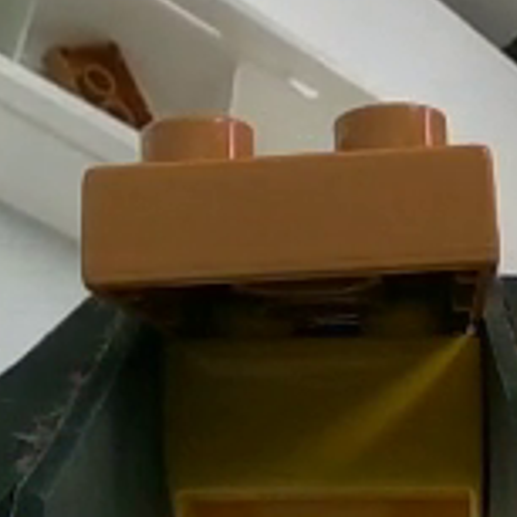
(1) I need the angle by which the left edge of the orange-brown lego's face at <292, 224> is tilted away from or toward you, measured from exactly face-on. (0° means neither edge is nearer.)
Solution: 6° away
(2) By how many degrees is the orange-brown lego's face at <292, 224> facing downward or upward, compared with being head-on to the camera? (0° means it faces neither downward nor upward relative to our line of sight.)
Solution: 15° up
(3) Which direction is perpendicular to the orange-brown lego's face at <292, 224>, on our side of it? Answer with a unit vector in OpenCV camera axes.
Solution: x=-0.12, y=-0.23, z=-0.97
